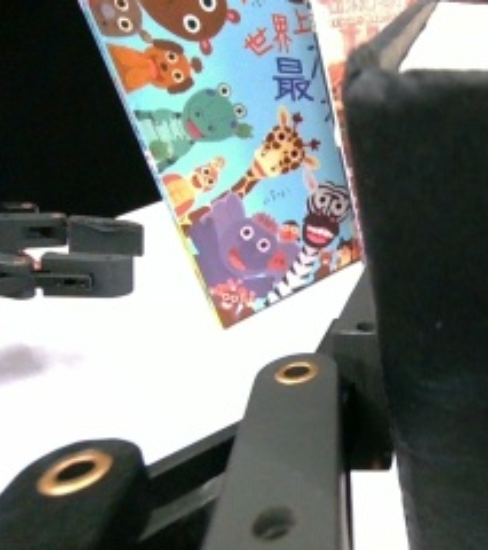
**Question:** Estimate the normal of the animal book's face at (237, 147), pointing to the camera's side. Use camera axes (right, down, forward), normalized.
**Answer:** (0.42, 0.29, -0.86)

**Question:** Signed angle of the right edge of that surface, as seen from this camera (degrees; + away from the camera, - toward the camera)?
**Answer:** 24

